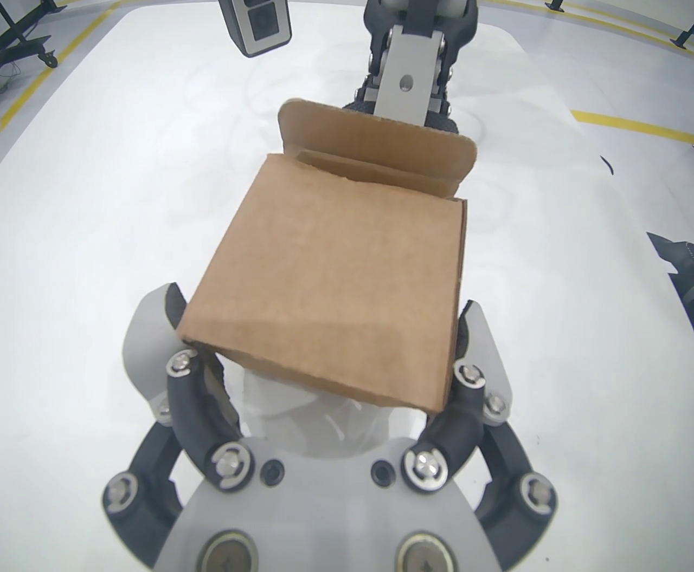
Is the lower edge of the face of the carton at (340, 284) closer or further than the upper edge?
Closer.

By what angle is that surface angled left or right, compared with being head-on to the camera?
4 degrees right.

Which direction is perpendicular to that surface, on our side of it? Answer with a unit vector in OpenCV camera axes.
(0.09, -0.42, -0.90)

